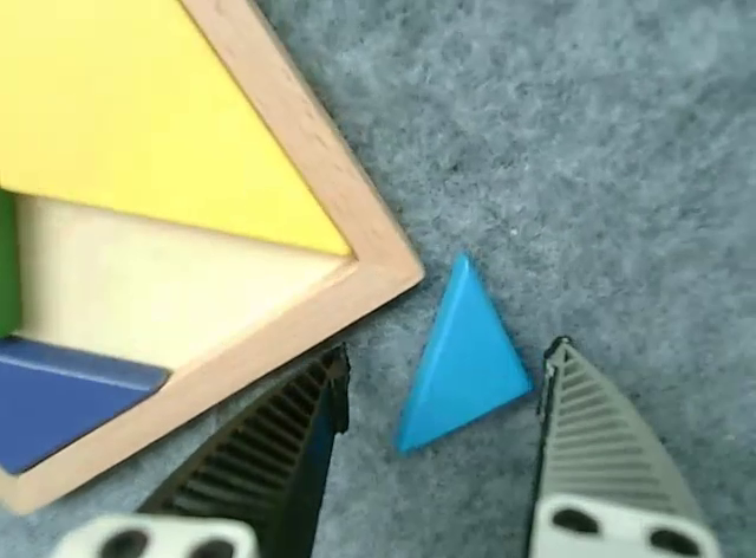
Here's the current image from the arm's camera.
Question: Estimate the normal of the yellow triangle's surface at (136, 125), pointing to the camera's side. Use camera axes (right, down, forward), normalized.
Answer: x=-0.01, y=0.36, z=-0.93

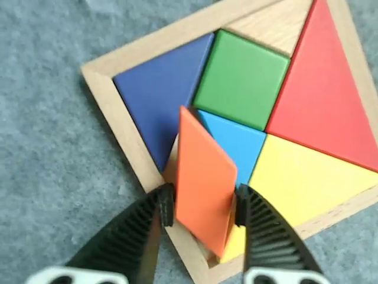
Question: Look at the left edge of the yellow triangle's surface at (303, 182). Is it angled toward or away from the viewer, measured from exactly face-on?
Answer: Toward the viewer.

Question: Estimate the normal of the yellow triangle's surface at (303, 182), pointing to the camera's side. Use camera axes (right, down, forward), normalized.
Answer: x=0.10, y=0.13, z=-0.99

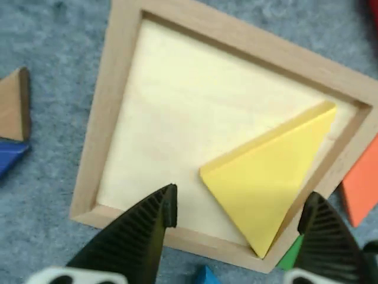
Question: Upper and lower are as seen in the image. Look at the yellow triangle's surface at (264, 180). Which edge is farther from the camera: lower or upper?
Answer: The lower edge.

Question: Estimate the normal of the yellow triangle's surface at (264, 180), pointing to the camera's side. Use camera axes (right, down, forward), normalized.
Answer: x=0.01, y=0.46, z=-0.89

